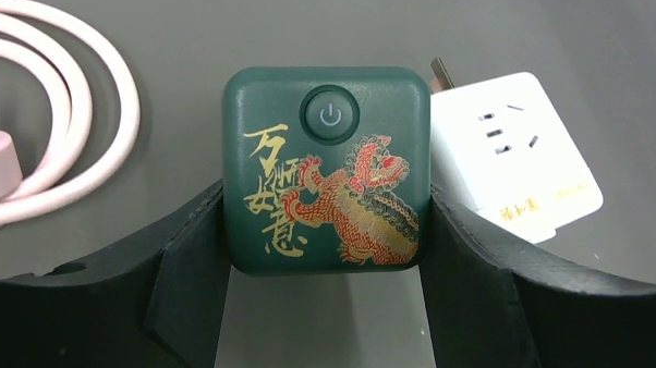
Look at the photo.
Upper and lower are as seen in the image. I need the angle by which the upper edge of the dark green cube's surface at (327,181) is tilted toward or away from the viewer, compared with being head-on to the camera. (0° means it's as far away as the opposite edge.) 8° toward
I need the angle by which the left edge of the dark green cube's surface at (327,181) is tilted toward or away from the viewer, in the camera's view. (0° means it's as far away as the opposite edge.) 5° toward
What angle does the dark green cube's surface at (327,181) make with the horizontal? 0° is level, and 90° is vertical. 27°
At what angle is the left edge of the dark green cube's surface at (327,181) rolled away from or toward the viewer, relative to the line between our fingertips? 5° toward
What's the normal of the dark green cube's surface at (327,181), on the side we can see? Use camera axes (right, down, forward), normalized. x=0.08, y=0.14, z=-0.99
